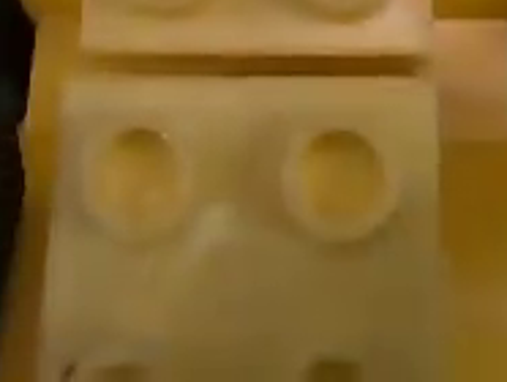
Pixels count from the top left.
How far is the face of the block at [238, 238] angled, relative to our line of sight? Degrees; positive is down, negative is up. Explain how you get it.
Normal (right, down, forward): x=-0.09, y=-0.04, z=-1.00
Result: 0
